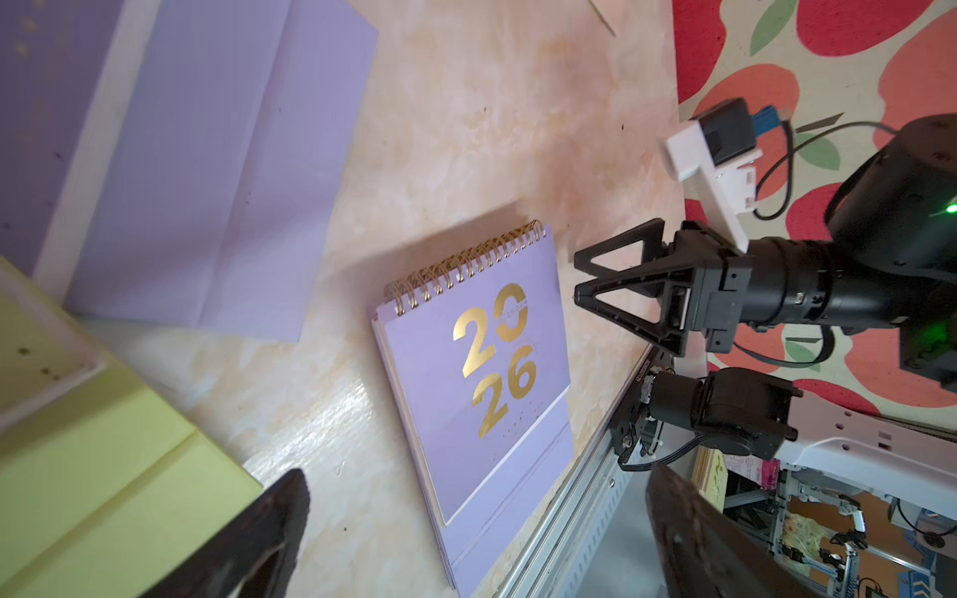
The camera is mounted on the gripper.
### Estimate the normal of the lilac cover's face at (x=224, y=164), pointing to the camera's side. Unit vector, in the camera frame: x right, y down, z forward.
[0.72, 0.14, -0.68]

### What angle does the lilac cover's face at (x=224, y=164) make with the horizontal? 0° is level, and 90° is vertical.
4°.

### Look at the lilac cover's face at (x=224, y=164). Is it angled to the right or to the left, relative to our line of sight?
To the right.

